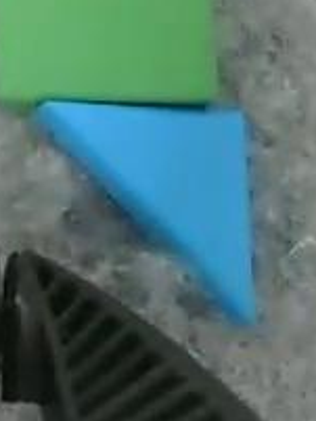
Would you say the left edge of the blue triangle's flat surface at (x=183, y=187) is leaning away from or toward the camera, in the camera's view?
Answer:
Toward the camera.
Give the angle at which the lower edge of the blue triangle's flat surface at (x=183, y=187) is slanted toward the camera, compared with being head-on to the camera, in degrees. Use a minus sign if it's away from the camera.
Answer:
6
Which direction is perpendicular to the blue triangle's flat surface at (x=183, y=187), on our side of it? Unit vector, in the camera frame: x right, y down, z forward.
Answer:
x=0.35, y=-0.07, z=-0.93
